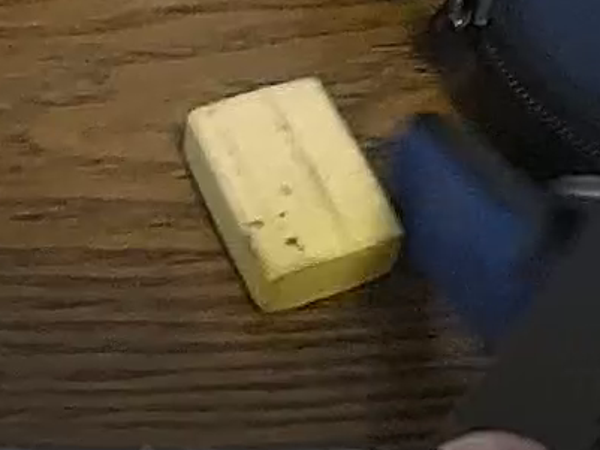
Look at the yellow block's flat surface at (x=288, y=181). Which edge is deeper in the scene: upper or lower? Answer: Upper.
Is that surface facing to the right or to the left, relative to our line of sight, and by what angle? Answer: Right by 4°.
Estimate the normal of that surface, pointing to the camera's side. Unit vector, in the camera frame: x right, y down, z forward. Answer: [0.07, -0.54, -0.84]
